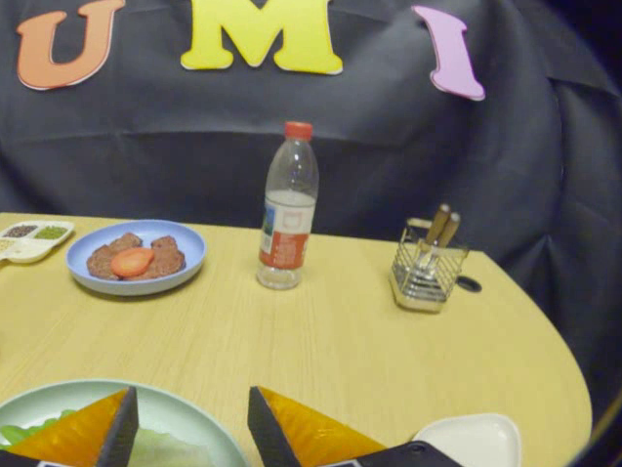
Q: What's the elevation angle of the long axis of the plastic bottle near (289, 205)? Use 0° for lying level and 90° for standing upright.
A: 86 degrees
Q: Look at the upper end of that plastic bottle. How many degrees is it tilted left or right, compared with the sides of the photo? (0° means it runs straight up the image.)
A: 7 degrees right
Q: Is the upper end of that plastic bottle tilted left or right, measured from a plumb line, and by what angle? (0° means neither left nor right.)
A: 1 degree right
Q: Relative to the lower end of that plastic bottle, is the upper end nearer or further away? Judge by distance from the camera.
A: nearer
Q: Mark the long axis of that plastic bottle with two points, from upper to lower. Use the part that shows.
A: (297, 121) and (276, 289)
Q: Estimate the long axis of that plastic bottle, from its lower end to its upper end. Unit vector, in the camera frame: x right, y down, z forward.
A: [0.16, -0.94, -0.30]
